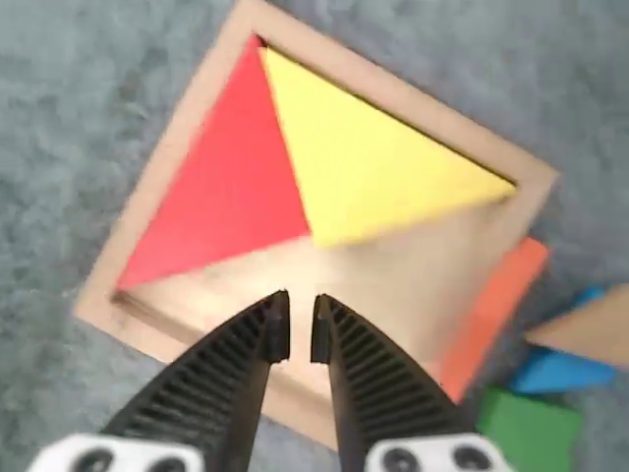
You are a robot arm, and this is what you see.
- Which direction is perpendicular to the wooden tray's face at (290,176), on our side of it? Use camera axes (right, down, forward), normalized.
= x=-0.03, y=0.09, z=-1.00
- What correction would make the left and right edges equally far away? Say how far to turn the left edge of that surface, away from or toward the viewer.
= Turn it toward the viewer by 5 deg
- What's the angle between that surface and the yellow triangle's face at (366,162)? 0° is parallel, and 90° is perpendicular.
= 1 deg
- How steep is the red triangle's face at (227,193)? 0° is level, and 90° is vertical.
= 1 deg
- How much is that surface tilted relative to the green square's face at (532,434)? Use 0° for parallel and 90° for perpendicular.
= 6 deg
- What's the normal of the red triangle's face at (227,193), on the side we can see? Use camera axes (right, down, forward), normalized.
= x=-0.01, y=0.11, z=-0.99
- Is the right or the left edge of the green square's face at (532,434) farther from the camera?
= Right
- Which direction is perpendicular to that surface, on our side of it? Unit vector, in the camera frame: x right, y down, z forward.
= x=0.10, y=0.07, z=-0.99
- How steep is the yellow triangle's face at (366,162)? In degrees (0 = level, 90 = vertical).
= 3 deg
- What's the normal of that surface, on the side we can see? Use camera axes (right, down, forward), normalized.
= x=-0.04, y=0.08, z=-1.00
